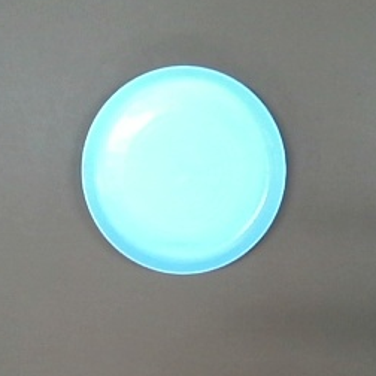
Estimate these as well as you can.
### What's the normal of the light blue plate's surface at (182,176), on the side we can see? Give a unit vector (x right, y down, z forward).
x=-0.03, y=0.07, z=-1.00

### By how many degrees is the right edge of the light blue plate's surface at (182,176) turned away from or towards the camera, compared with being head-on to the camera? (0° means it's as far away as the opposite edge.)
2° towards.

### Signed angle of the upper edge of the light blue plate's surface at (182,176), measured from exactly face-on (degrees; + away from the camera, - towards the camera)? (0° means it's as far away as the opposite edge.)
-3

